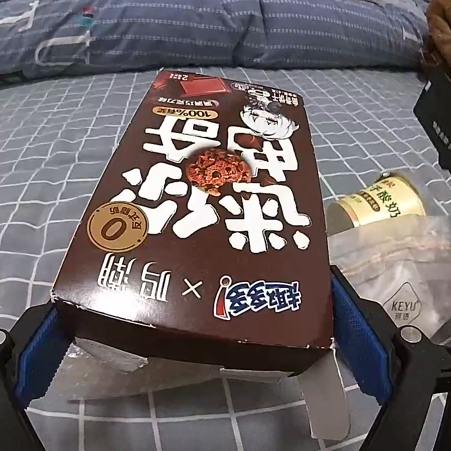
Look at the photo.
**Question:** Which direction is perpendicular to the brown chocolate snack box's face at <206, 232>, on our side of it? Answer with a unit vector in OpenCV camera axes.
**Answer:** [0.18, -0.57, -0.80]

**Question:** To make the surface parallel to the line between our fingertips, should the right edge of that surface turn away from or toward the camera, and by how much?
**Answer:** turn it toward the camera by 6 degrees

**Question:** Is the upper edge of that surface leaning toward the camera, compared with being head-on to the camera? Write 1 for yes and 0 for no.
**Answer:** 0

